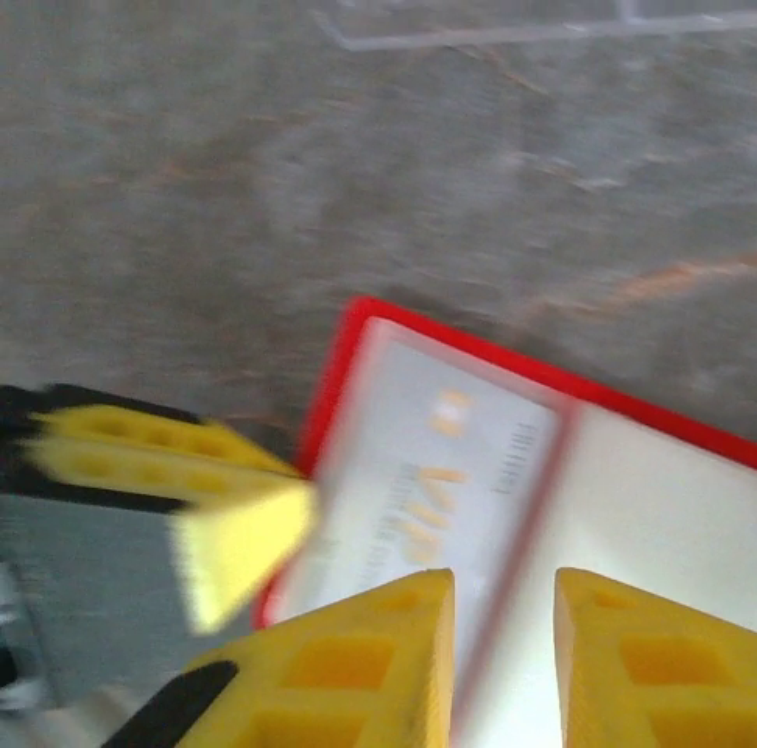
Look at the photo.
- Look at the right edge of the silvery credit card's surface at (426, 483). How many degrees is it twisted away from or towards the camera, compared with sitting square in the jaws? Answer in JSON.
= {"direction": "towards", "degrees": 26}
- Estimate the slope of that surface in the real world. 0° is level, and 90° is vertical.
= 1 deg
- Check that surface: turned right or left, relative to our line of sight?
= left
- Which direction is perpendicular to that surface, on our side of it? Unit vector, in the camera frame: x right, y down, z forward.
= (-0.61, -0.12, -0.78)
